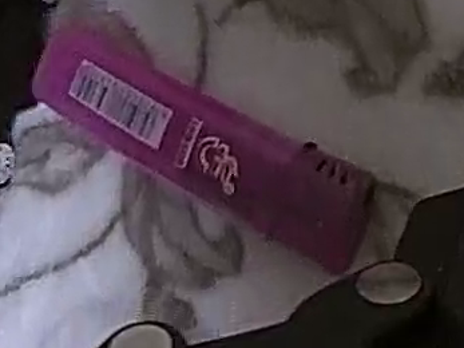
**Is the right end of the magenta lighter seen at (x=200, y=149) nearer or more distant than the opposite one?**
Nearer.

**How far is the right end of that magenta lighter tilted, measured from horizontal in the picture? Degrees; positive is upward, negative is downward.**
-31

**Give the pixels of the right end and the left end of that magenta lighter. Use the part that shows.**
(x=365, y=238) and (x=43, y=47)

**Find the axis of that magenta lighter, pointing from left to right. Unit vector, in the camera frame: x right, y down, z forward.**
(0.79, 0.43, -0.45)

